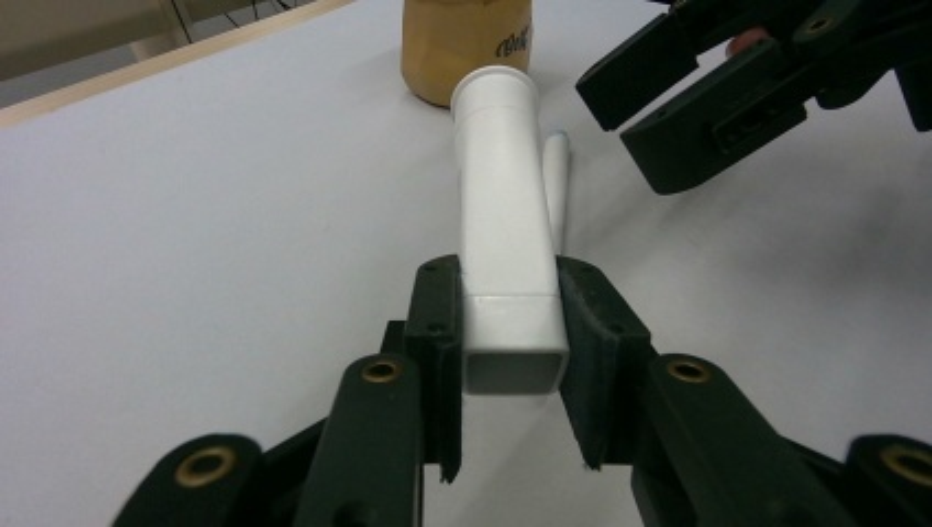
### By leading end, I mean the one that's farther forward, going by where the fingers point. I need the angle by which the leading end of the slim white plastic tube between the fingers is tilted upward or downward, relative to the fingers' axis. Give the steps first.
Ends: upper 491,66; lower 523,394
Axis, lower to upper (right, down, forward): x=-0.03, y=-0.84, z=0.54
Fingers: x=0.00, y=-0.30, z=0.95
Result: 40° up.

